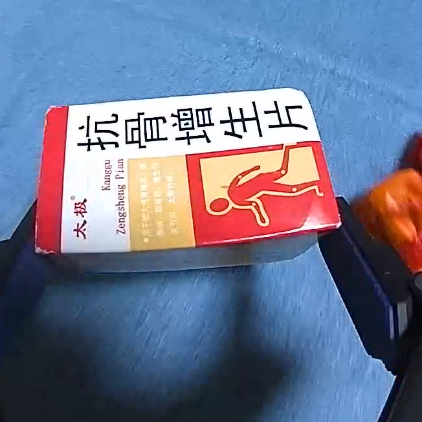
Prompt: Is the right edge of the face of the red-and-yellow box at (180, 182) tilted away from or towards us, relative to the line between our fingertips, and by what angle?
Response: 0°.

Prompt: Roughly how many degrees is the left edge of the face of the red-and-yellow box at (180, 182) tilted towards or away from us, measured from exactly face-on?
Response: 0°.

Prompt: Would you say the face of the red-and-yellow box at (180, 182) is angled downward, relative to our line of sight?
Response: No.

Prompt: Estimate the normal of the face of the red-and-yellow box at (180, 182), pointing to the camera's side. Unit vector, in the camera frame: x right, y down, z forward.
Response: [0.07, -0.32, -0.95]

